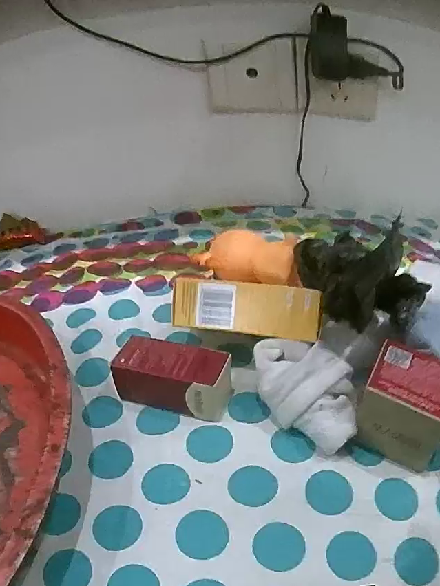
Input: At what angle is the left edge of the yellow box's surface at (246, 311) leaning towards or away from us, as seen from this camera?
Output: away by 2 degrees
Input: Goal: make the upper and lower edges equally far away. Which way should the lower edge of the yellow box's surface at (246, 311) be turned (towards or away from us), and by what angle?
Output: turn it away from us by 1 degree
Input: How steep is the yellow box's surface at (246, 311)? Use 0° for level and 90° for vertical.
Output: 53 degrees
